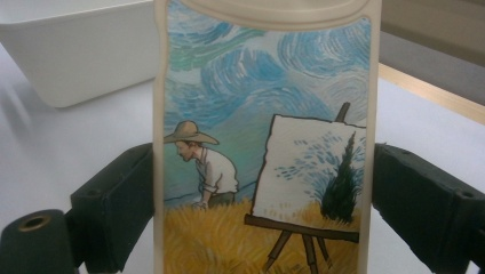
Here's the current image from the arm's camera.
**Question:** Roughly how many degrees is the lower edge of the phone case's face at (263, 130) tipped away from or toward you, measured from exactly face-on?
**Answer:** 0°.

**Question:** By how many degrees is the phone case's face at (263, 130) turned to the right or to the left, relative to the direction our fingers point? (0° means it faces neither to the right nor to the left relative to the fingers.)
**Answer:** 2° right.

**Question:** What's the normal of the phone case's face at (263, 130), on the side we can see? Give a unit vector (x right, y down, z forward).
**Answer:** (0.03, 0.02, -1.00)

